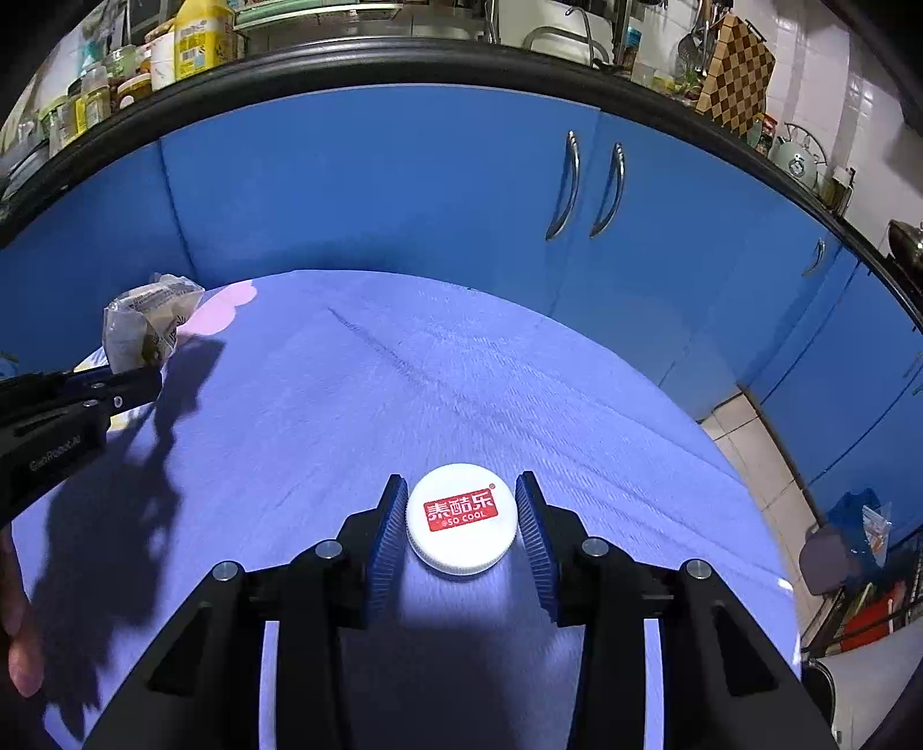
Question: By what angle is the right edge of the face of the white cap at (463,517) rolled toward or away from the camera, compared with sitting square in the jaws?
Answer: 5 degrees away

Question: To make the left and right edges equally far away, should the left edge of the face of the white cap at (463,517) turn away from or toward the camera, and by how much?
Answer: turn it 6 degrees away from the camera

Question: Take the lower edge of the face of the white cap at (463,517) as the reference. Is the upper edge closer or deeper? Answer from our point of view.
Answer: deeper

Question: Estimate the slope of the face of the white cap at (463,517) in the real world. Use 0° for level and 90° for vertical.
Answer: 4 degrees

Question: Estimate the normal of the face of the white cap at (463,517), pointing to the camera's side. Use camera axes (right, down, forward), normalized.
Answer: (0.09, -0.61, -0.79)

